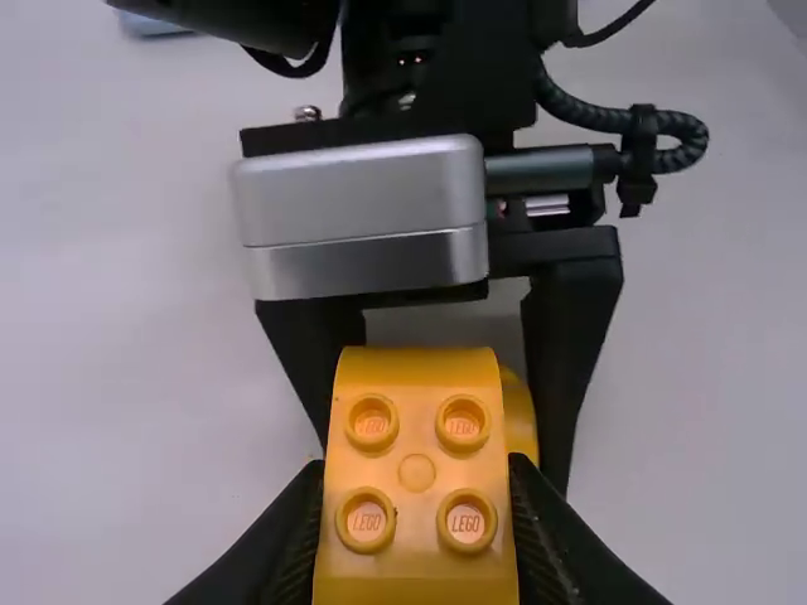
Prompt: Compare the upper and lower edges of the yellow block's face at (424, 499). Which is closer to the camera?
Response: lower

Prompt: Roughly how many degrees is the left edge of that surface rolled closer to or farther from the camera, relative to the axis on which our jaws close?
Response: 2° farther

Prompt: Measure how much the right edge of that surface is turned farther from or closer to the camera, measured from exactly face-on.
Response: 2° closer

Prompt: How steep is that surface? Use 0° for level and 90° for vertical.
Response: 2°

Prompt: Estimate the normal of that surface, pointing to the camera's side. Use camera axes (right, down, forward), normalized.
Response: [-0.07, -0.56, -0.82]

